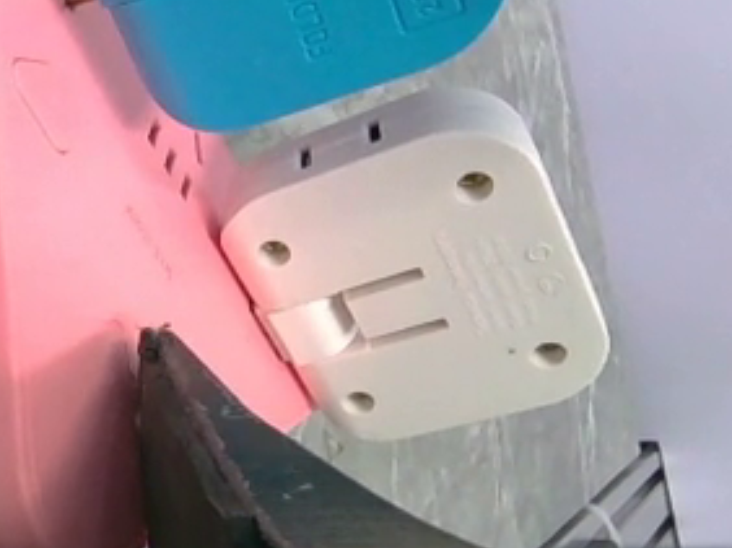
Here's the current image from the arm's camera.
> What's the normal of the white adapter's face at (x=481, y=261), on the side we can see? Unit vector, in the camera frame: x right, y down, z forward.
x=-0.05, y=0.62, z=-0.79
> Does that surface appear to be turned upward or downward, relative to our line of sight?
downward
